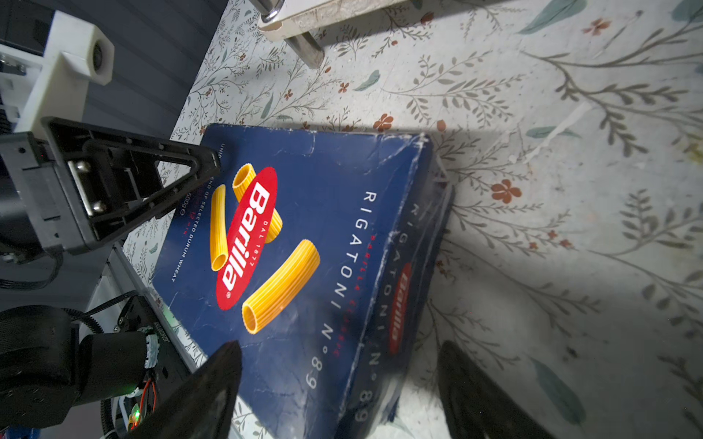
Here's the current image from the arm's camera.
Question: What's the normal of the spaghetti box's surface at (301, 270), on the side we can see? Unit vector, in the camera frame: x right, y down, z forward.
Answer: x=-0.51, y=-0.26, z=-0.82

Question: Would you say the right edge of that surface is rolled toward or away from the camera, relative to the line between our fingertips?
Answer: toward the camera

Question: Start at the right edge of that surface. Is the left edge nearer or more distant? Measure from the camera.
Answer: more distant

